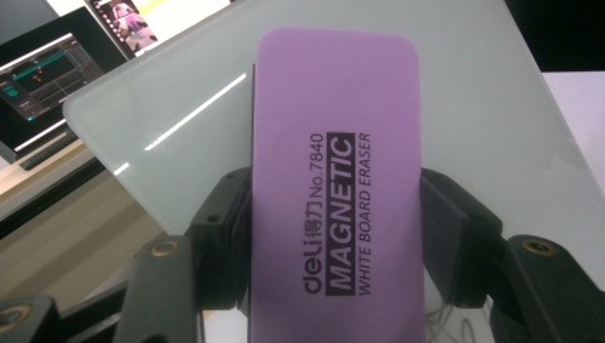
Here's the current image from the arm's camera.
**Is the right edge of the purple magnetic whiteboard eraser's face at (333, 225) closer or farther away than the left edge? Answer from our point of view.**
Farther away.

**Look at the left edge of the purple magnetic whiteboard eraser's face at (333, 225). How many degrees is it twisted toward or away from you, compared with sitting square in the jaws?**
8 degrees toward.

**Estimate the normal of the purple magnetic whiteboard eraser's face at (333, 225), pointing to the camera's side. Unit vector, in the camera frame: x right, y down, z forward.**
[0.14, -0.12, -0.98]

